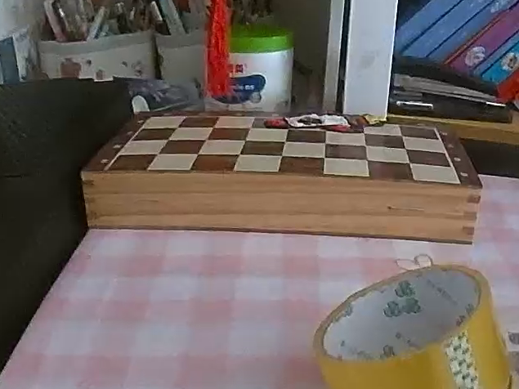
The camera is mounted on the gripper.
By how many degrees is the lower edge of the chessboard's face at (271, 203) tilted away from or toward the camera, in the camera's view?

20° away

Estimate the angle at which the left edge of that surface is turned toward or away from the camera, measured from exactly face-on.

6° away

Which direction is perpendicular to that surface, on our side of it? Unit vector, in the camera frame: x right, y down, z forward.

(-0.11, 0.33, -0.94)

